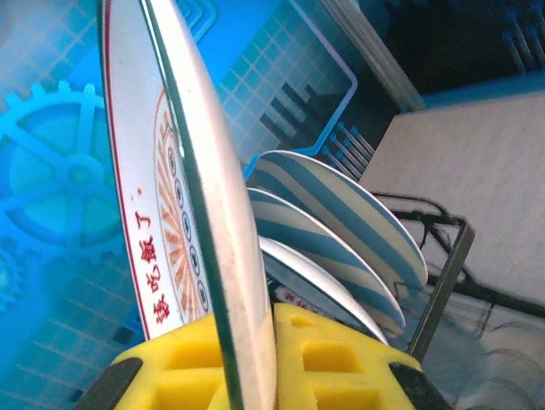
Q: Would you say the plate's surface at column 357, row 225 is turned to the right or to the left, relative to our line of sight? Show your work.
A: Normal (right, down, forward): x=-0.66, y=0.68, z=-0.32
Result: Left
